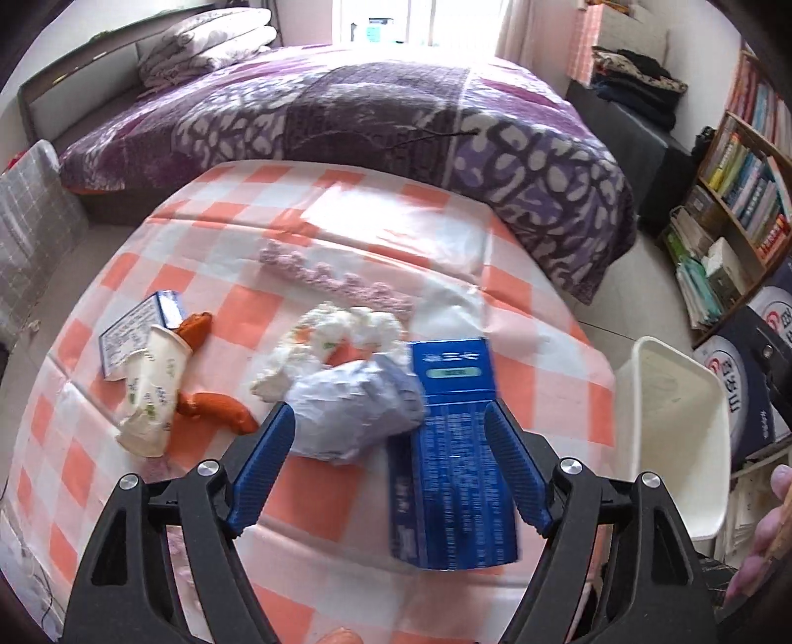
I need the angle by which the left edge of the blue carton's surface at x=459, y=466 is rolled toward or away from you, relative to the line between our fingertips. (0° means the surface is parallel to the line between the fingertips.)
away by 2 degrees
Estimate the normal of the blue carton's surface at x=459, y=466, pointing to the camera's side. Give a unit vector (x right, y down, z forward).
(0.00, -0.55, -0.83)
